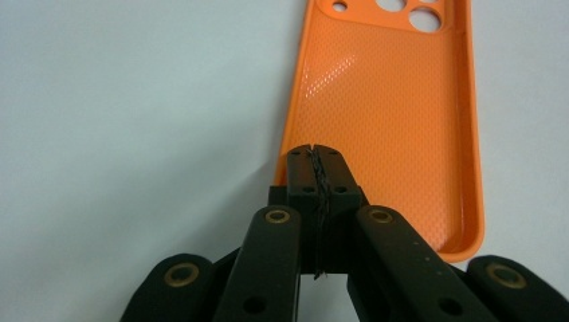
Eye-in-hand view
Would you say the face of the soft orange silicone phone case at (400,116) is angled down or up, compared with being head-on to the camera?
up
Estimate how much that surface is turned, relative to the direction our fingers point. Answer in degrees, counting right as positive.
2
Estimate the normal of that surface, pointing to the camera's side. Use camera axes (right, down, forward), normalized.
(0.03, -0.36, -0.93)
